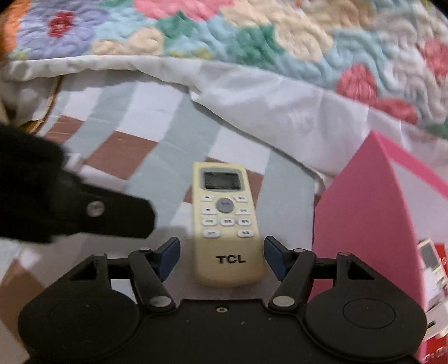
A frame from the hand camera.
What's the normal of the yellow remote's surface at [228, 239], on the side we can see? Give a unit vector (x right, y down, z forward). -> (0.14, -0.65, -0.75)
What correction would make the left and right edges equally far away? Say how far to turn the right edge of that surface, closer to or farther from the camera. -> Turn it 10° closer to the camera.
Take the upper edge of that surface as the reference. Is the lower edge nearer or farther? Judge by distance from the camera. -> Nearer.
